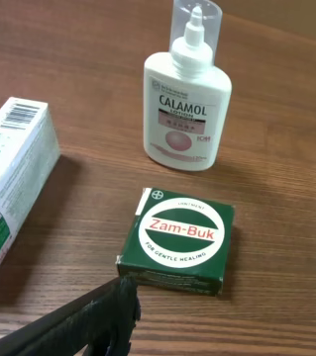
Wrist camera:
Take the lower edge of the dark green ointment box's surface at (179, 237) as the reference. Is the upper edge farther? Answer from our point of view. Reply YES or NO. YES
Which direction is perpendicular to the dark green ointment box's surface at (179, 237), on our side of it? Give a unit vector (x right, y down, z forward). (0.00, -0.64, -0.77)
